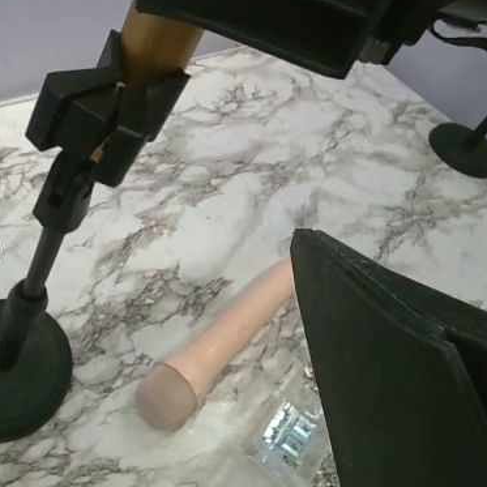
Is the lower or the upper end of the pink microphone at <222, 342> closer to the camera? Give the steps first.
Ends: lower <145, 420>; upper <295, 267>
Axis, upper to lower (right, down, forward): x=-0.52, y=0.43, z=-0.74
Result: lower
